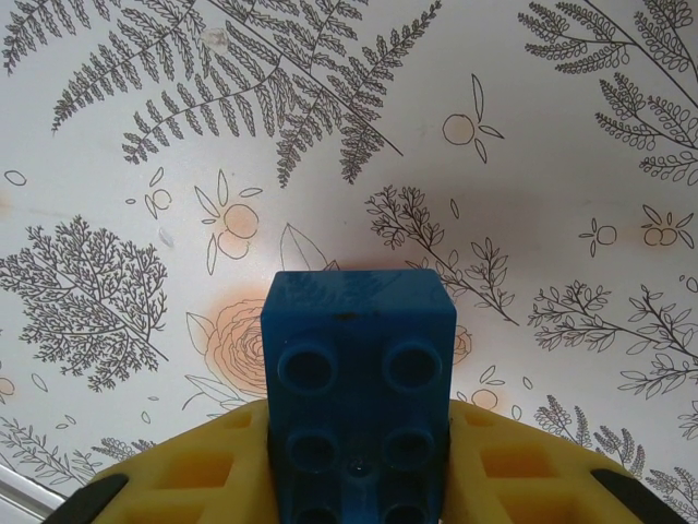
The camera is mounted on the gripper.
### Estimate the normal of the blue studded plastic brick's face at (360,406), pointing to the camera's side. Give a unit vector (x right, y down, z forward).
[0.01, 0.22, -0.97]

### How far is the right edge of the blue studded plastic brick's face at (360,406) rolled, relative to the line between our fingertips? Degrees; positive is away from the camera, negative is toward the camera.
1

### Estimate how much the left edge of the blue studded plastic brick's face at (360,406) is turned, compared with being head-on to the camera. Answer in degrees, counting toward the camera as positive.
3

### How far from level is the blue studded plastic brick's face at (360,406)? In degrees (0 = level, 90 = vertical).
9°

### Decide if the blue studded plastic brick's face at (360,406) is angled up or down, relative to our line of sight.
down

